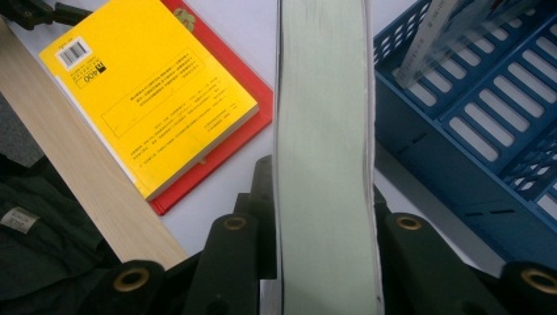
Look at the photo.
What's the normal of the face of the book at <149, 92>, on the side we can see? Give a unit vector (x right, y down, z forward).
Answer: (-0.07, -0.22, -0.97)
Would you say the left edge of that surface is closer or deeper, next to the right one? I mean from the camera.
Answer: Deeper
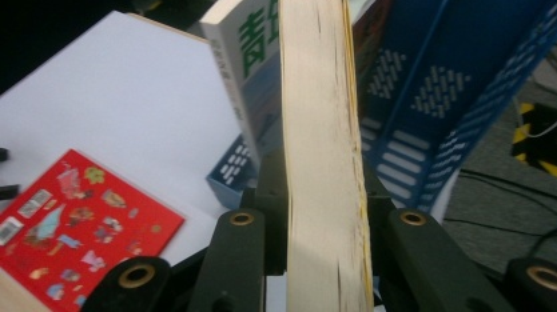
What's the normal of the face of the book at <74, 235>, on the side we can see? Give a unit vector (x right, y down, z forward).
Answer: (-0.04, -0.48, -0.88)
